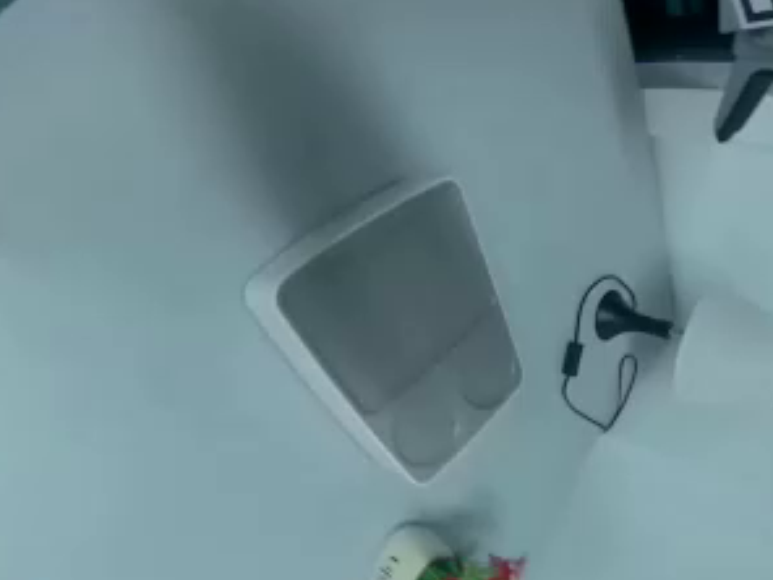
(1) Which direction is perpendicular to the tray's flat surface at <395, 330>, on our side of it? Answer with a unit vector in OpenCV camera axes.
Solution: x=0.49, y=0.05, z=-0.87
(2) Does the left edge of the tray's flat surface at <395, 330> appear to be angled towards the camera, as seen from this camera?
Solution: Yes
